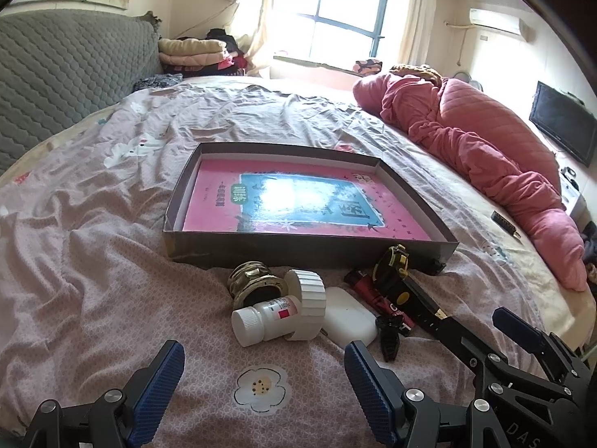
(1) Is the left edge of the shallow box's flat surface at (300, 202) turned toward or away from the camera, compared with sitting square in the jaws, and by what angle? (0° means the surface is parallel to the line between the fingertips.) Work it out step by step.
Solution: Normal (right, down, forward): x=0.18, y=-0.80, z=-0.58
Line between the fingertips: x=0.99, y=0.02, z=0.14
Result: 5 degrees toward the camera
